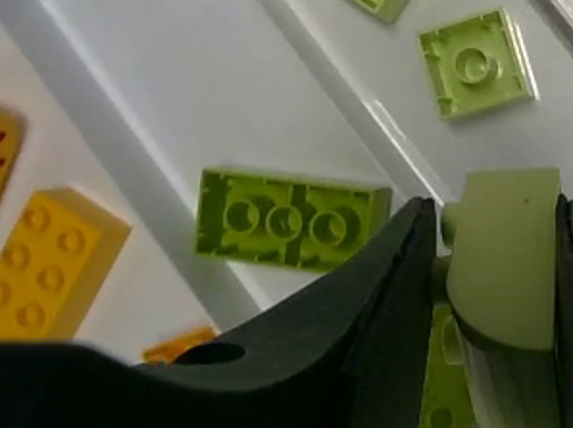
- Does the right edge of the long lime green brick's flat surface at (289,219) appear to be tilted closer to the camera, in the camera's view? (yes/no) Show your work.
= Normal (right, down, forward): [-0.38, 0.08, -0.92]
Result: Yes
